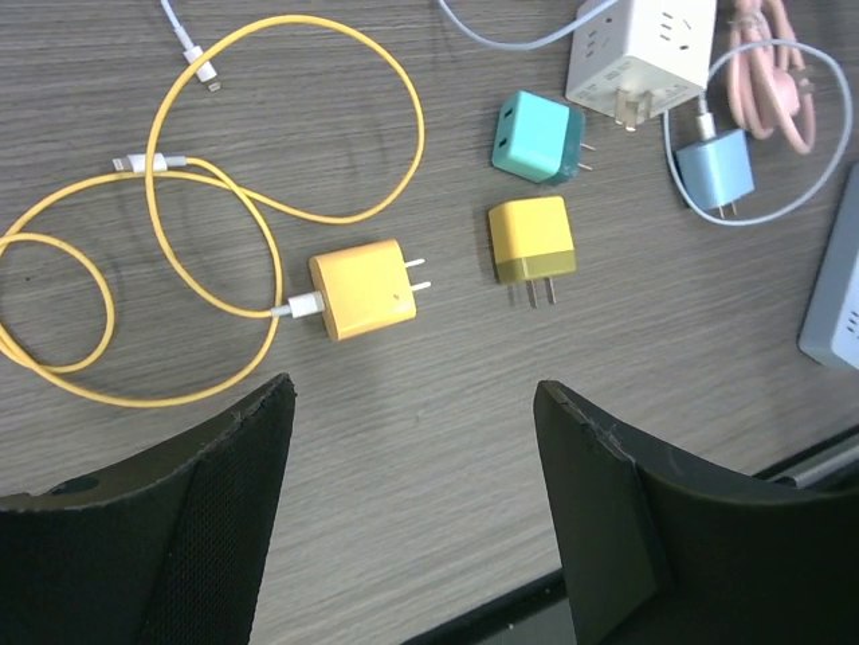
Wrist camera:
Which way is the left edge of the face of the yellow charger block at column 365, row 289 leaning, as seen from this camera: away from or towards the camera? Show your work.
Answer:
Normal (right, down, forward): [0.36, -0.04, -0.93]
Result: Towards.
